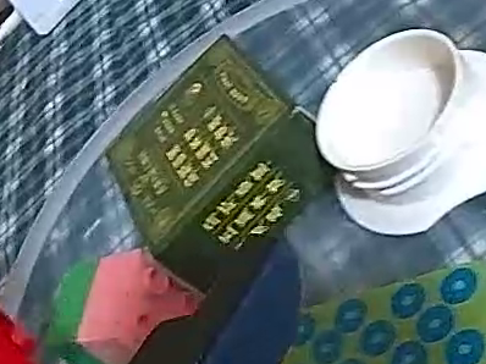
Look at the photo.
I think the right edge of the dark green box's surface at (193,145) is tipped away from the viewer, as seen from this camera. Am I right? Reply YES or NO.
NO
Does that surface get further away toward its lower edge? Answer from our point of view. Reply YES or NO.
NO
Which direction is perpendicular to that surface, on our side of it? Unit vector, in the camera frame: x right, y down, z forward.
(-0.61, -0.50, -0.61)
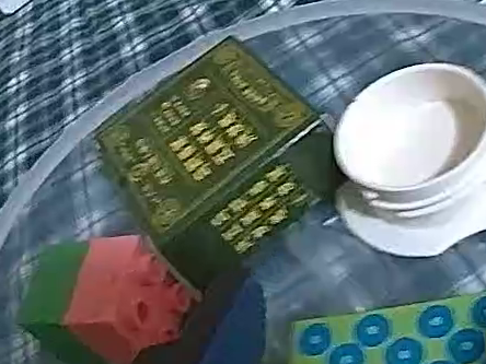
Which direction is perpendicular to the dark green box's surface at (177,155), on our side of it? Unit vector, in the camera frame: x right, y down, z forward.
(-0.43, -0.57, -0.70)
